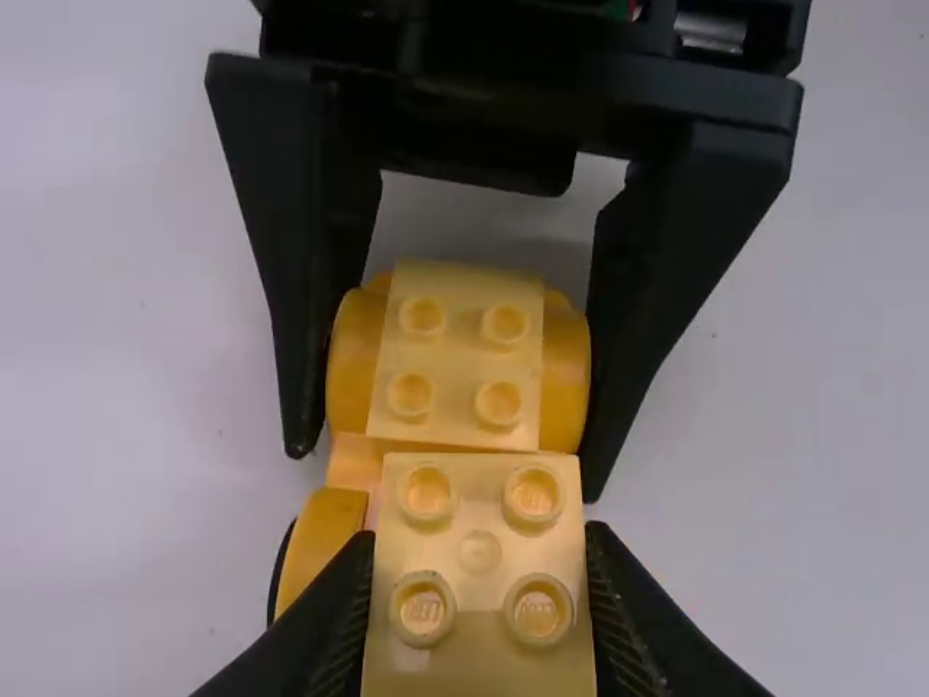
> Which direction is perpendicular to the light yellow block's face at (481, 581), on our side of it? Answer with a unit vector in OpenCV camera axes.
[0.00, -0.52, -0.85]
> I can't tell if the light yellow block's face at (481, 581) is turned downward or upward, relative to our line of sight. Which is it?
upward
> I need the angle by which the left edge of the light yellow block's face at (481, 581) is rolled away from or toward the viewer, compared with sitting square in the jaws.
toward the viewer by 1 deg
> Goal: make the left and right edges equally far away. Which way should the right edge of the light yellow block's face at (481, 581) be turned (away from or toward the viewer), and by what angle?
turn it toward the viewer by 1 deg
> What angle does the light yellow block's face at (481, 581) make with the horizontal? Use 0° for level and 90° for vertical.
4 deg
